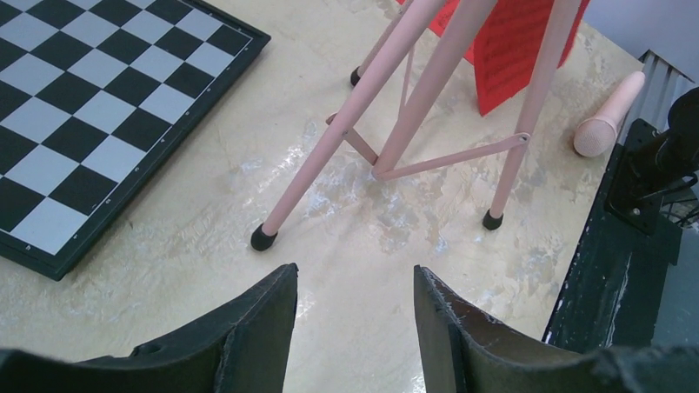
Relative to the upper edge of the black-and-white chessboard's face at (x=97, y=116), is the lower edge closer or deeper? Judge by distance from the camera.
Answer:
Closer.
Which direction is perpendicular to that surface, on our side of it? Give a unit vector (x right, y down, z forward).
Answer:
(0.21, -0.44, -0.87)
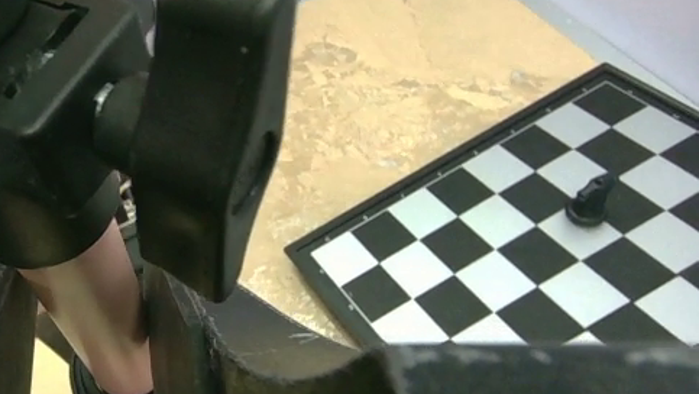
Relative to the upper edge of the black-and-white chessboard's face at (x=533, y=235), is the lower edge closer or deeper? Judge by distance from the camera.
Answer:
Closer.
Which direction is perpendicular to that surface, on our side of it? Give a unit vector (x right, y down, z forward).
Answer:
(-0.03, -0.60, -0.80)
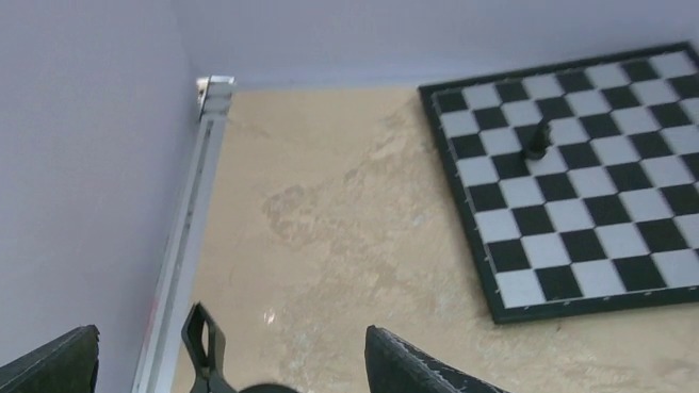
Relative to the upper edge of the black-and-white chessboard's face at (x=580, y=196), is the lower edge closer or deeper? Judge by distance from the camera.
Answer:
Closer.
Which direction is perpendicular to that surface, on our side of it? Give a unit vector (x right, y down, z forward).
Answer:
(0.01, -0.57, -0.82)
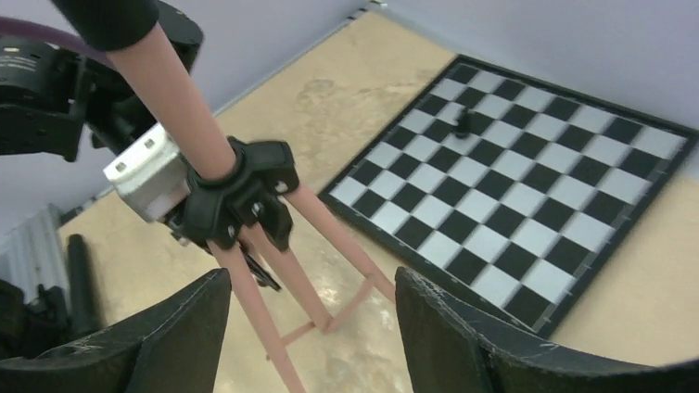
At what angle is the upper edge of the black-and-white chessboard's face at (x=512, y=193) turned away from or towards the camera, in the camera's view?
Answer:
Away by 35°.
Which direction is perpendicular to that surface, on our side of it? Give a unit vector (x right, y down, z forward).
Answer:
(-0.22, -0.57, -0.79)
